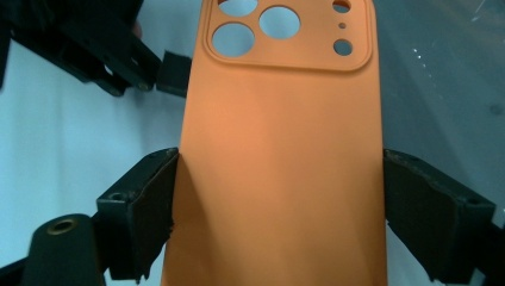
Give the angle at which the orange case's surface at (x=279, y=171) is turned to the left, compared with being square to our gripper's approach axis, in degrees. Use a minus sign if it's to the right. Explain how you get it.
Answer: Normal (right, down, forward): [-0.02, -0.18, -0.98]
Fingers: [-0.01, -0.31, 0.95]
Result: 2
